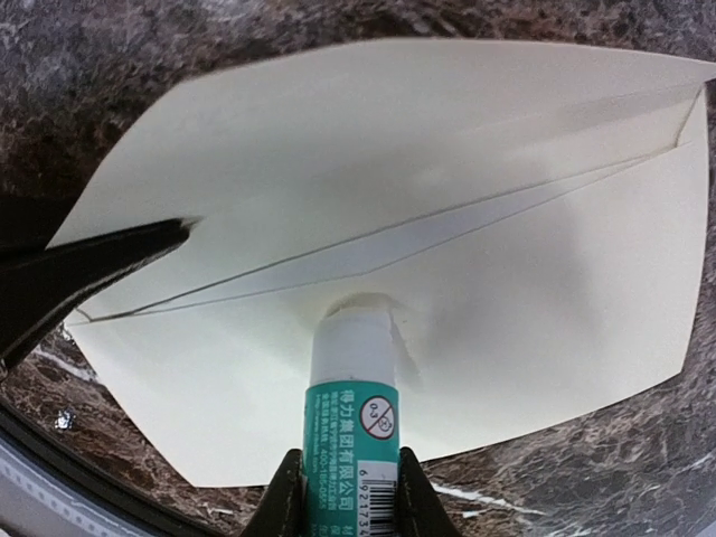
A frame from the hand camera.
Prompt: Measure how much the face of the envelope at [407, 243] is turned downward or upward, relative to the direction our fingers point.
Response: 0°.

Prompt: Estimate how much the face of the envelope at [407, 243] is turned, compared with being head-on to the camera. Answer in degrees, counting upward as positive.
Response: -22

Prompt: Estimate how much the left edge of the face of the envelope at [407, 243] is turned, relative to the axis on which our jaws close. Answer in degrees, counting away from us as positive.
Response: 2

